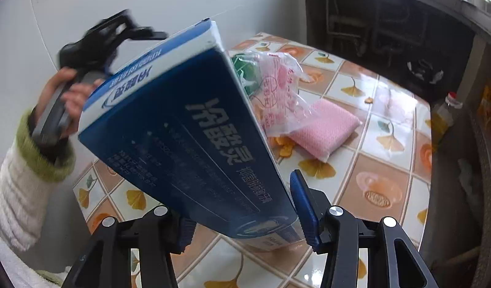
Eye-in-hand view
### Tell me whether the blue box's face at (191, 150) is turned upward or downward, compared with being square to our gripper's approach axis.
downward

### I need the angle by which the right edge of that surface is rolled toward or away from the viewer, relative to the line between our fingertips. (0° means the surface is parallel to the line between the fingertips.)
away from the viewer by 12°

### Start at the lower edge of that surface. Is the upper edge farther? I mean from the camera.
no

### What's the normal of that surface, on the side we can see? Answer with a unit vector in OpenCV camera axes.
x=0.19, y=0.71, z=-0.68

